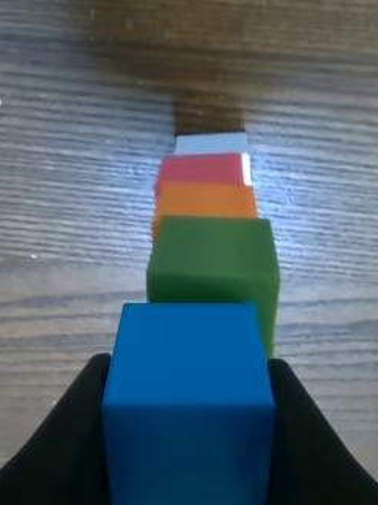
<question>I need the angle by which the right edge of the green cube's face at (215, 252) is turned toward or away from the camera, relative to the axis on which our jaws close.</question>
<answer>Toward the camera by 3°.</answer>
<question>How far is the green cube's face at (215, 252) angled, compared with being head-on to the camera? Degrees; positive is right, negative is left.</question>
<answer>-1</answer>
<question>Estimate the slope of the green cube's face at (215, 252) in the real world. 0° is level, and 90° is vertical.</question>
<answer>73°.</answer>
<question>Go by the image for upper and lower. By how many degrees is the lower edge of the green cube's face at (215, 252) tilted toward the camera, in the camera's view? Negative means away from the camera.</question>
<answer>45</answer>
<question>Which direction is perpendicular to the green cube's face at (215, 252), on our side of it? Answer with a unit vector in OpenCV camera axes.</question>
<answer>x=-0.05, y=-0.71, z=-0.70</answer>
